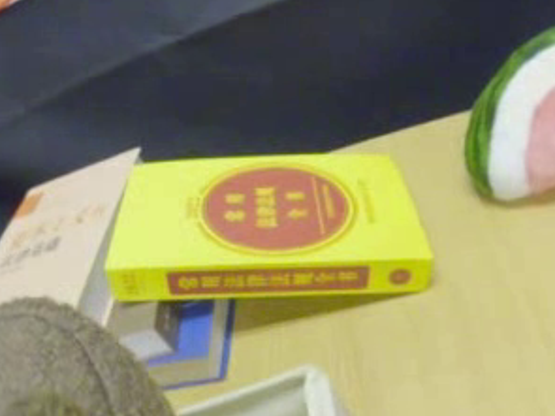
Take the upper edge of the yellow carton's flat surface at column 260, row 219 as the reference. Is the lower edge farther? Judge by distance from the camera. No.
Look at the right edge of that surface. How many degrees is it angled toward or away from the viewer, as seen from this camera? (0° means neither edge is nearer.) 3° toward the viewer.
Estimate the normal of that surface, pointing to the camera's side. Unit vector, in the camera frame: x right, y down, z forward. [-0.02, -0.79, -0.62]
